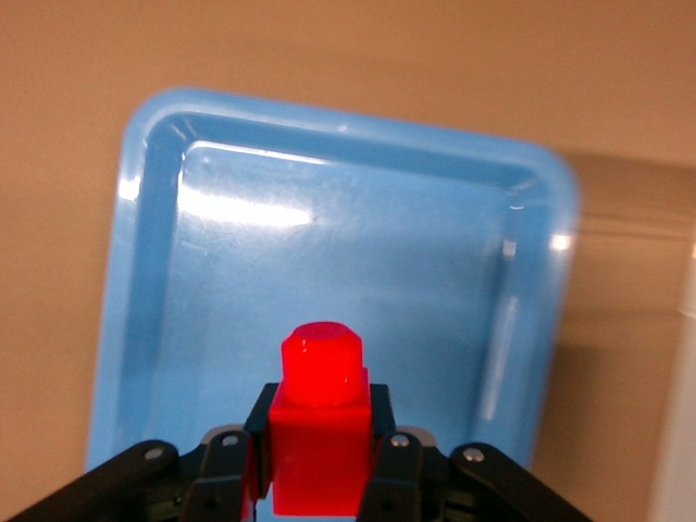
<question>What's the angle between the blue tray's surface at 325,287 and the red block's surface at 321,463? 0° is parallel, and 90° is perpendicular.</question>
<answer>2 deg</answer>
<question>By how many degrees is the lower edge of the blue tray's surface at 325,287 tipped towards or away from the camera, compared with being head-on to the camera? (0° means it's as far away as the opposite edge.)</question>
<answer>7 deg away</answer>
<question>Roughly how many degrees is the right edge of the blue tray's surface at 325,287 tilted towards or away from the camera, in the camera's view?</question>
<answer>3 deg towards</answer>
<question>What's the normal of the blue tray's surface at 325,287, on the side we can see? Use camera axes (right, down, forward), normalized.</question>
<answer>(0.00, 0.06, -1.00)</answer>
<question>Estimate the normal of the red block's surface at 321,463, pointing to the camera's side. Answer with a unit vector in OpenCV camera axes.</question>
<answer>(-0.04, 0.07, -1.00)</answer>
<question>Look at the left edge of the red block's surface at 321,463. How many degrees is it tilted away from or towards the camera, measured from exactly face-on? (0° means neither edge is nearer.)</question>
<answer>6 deg away</answer>
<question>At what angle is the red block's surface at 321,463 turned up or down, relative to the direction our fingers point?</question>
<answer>1 deg up</answer>
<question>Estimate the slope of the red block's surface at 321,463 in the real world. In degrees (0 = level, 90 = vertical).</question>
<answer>2 deg</answer>
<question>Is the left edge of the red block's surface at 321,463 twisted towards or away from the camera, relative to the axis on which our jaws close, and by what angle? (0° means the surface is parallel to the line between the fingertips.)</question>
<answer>1 deg away</answer>
